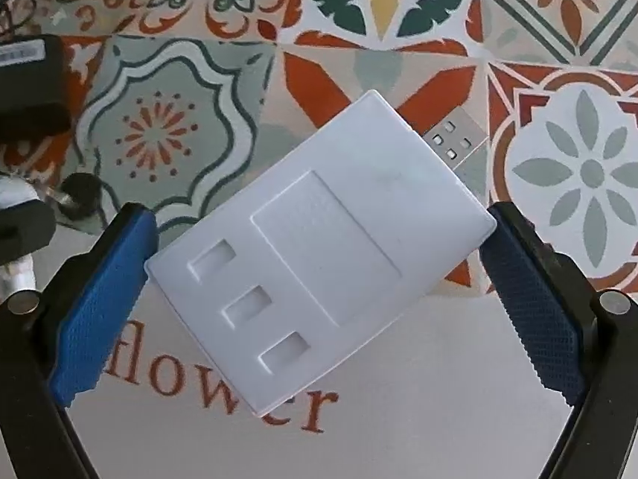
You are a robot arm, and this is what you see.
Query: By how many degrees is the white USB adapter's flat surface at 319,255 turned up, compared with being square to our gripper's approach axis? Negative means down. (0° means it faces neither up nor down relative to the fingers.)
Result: 39
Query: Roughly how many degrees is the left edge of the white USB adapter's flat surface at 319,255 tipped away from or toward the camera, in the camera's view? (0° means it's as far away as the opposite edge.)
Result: 3 degrees away
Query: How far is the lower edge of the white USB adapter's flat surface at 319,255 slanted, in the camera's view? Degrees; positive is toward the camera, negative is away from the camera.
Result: 3
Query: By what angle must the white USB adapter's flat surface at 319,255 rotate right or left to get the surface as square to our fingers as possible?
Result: turn it 5 degrees right
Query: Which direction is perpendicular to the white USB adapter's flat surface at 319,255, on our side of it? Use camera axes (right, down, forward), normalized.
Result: x=-0.06, y=-0.08, z=-1.00
